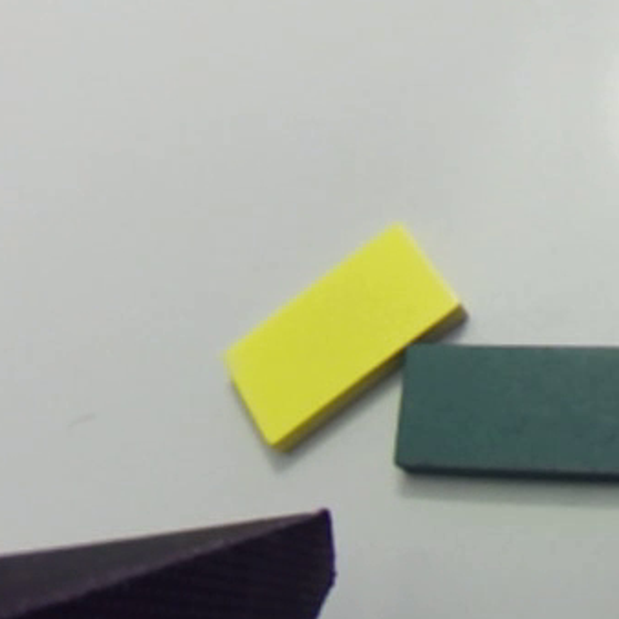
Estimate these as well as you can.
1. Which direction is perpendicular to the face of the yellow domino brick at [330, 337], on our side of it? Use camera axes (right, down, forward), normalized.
x=-0.39, y=-0.35, z=-0.85
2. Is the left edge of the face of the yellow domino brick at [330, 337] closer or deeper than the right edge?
deeper
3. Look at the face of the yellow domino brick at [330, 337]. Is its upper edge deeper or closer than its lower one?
deeper
